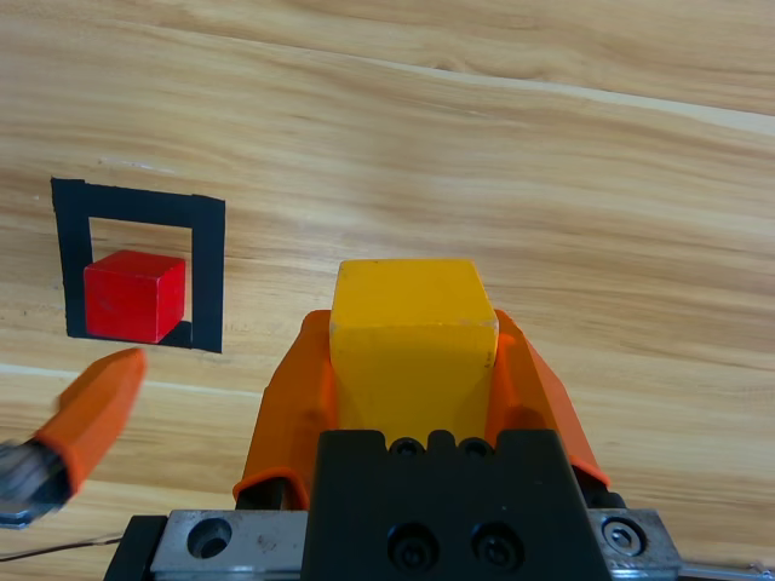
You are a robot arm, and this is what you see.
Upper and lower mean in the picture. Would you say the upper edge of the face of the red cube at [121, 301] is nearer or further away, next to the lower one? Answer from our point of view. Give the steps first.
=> Normal (right, down, forward): (0.00, 0.35, -0.94)
Result: Nearer.
